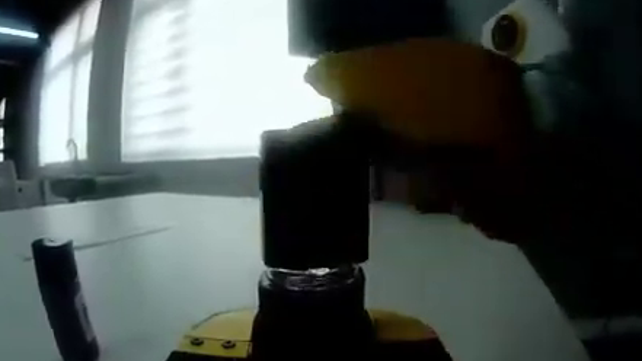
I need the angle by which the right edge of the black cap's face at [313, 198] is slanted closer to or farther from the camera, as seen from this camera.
0°
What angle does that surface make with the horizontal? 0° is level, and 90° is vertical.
89°
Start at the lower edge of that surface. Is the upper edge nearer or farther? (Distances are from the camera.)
Nearer
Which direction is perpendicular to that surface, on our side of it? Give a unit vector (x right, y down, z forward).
[0.02, 0.08, -1.00]
